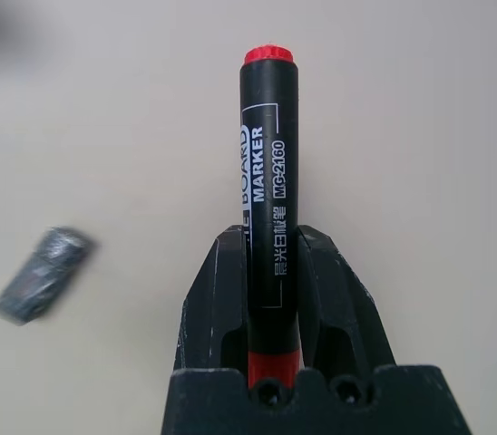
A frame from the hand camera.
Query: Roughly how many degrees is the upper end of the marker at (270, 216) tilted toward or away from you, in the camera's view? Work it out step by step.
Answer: Ends: upper (267, 45); lower (272, 387)
Axis, lower to upper (right, down, forward): x=-0.01, y=-1.00, z=0.00
Result: 0°.
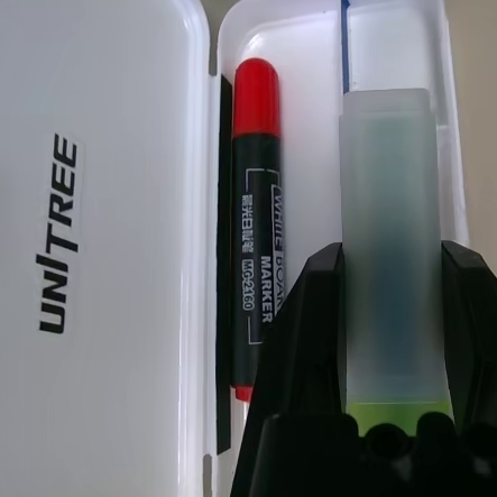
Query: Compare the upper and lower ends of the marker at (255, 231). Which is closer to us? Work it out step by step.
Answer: Ends: upper (262, 59); lower (250, 400)
Axis, lower to upper (right, down, forward): x=0.03, y=-0.98, z=0.19
Result: Lower.
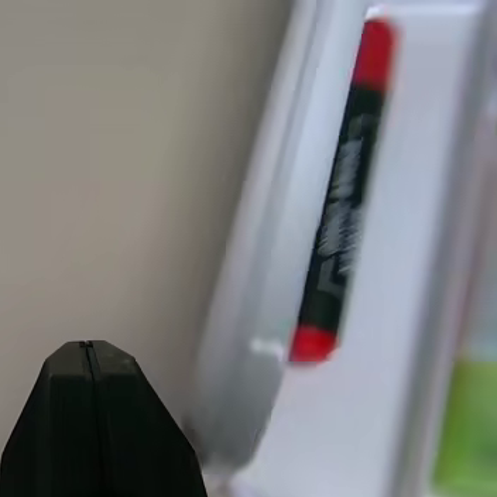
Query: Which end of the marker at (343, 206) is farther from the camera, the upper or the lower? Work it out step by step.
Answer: Ends: lower (309, 365); upper (385, 19)
Axis, upper to lower (right, down, forward): x=-0.20, y=0.83, z=-0.52
Result: Upper.
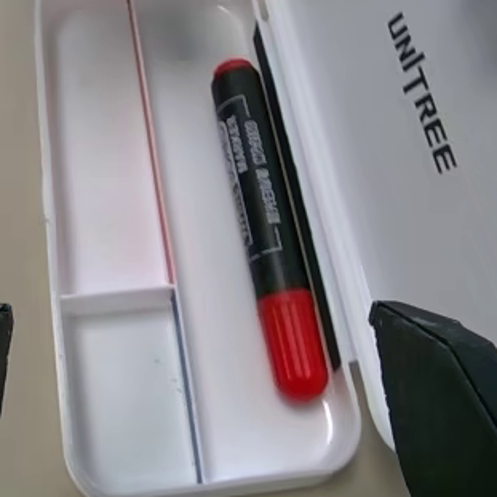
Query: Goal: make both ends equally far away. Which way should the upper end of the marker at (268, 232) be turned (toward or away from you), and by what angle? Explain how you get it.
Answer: Ends: upper (229, 59); lower (306, 401)
Axis, lower to upper (right, down, forward): x=-0.19, y=-0.91, z=0.37
Result: Turn it 25° toward me.
